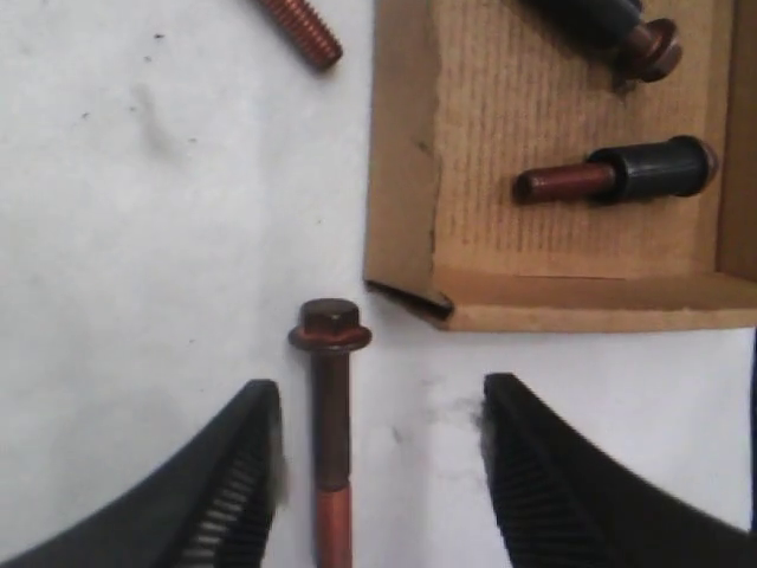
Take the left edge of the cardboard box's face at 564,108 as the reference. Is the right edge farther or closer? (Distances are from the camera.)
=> Farther
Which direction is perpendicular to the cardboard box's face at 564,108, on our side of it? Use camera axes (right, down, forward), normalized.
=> x=0.45, y=0.12, z=-0.89
